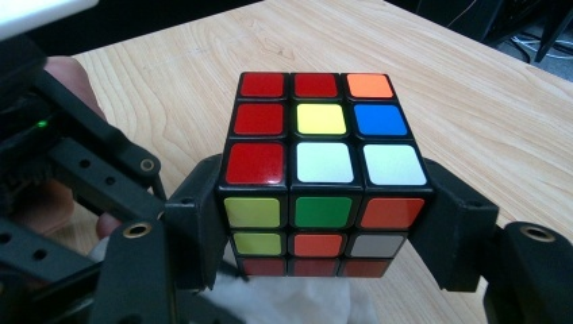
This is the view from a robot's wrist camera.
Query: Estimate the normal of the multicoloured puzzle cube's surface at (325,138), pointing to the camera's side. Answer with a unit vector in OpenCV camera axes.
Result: [0.01, -0.67, -0.74]
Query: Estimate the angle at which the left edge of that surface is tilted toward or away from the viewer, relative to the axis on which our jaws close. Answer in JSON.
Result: {"direction": "none", "degrees": 0}
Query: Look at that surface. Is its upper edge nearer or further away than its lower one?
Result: Further away.
